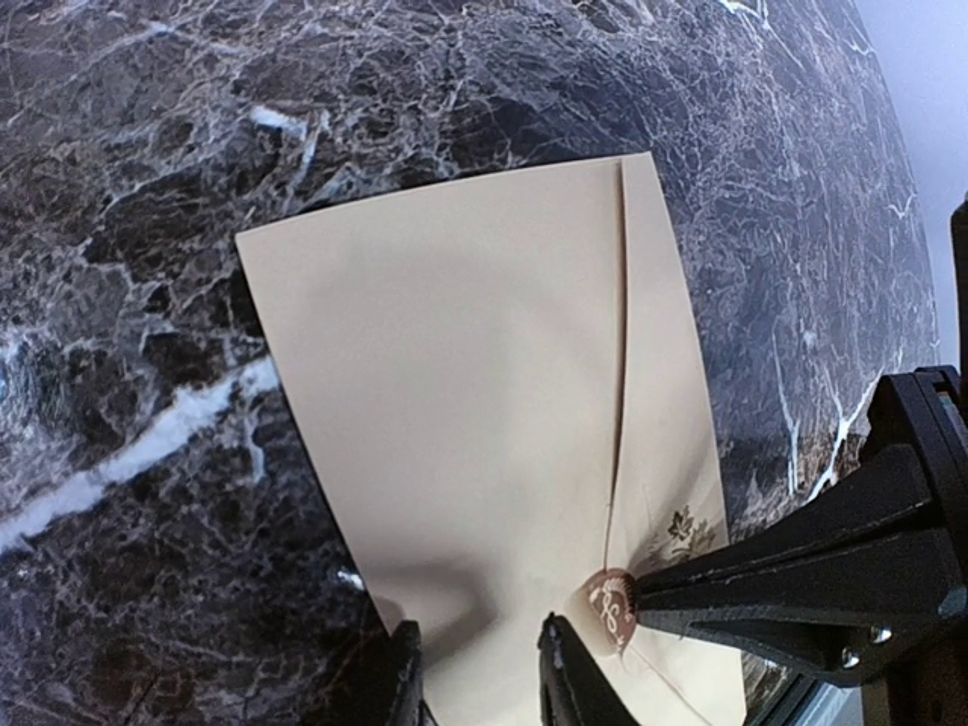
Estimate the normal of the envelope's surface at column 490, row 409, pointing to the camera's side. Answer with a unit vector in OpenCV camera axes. (0.53, -0.03, -0.85)
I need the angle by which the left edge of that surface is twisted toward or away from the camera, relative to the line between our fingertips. 31 degrees toward
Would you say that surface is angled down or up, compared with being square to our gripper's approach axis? up
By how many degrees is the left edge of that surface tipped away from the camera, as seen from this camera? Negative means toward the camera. -33
